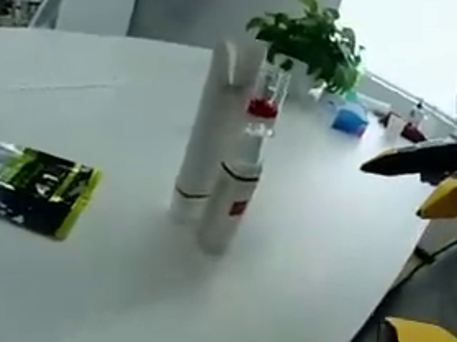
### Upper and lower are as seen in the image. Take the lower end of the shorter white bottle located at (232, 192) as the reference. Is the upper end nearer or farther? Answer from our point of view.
nearer

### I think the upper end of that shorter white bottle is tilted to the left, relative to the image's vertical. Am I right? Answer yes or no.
no

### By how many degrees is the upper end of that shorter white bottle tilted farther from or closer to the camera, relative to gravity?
2° farther

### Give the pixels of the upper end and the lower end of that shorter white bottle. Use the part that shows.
(257, 132) and (206, 251)

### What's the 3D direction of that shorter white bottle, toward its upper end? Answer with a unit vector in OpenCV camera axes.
[0.35, -0.85, -0.39]

